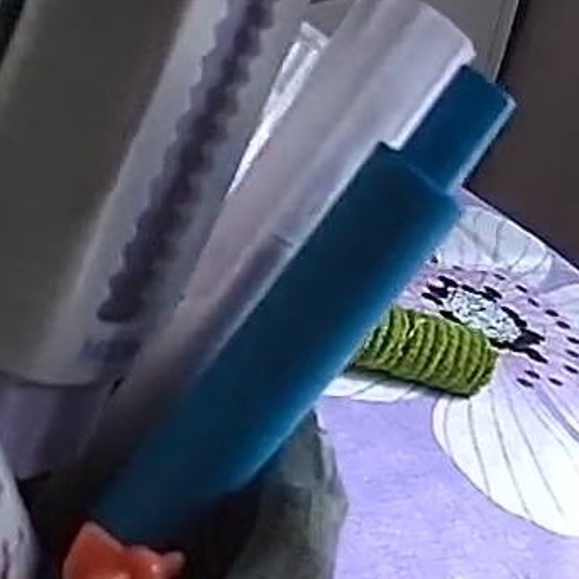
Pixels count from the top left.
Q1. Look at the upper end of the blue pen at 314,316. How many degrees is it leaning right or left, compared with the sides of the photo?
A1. Right by 38 deg.

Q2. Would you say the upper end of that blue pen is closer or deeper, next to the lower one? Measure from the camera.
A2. Closer.

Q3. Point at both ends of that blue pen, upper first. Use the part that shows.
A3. 491,81 and 125,546

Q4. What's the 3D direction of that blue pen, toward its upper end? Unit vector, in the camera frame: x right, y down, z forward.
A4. [0.62, -0.78, -0.13]

